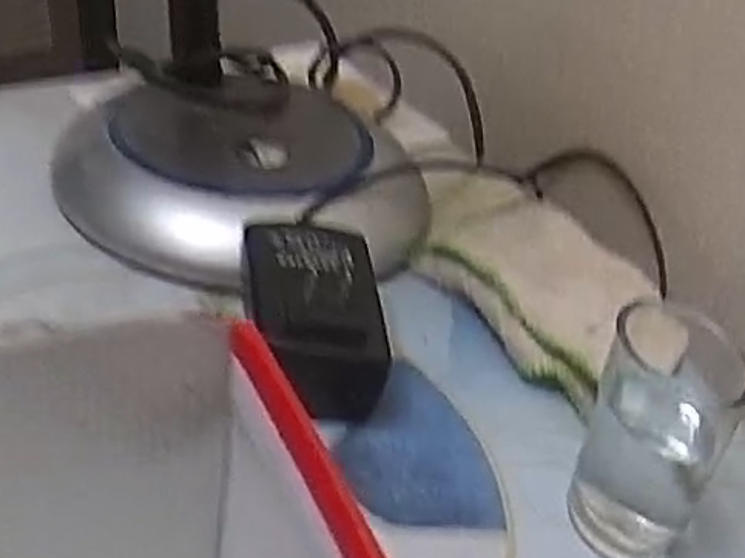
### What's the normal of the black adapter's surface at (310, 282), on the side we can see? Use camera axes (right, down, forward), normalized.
[0.17, -0.78, -0.60]

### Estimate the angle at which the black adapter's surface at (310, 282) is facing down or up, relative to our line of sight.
up by 52°

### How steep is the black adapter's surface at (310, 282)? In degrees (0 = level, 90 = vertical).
4°

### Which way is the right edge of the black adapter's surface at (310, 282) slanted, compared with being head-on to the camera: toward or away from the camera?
away

